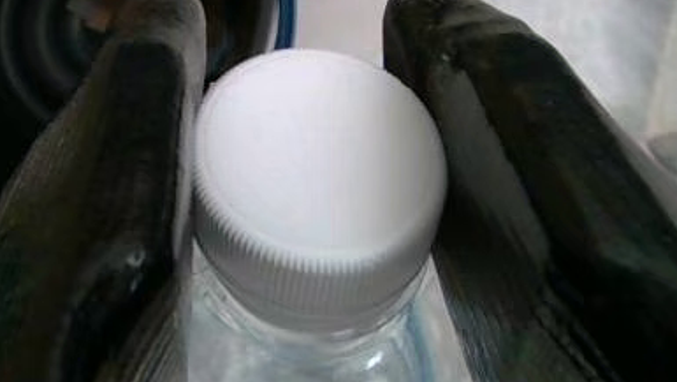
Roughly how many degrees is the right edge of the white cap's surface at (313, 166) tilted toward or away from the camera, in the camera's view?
away by 8 deg
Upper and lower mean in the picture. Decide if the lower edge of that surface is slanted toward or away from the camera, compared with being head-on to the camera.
toward
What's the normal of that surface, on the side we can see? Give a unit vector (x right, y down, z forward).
(0.15, -0.42, -0.89)
